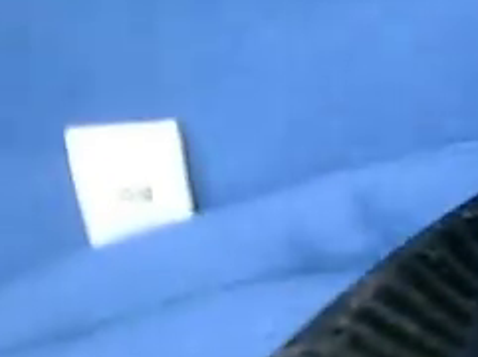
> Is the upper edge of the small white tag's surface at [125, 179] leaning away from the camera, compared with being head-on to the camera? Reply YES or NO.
NO
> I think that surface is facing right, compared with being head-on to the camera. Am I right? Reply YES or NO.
NO
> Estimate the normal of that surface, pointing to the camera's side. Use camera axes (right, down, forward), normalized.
x=-0.34, y=0.44, z=-0.83
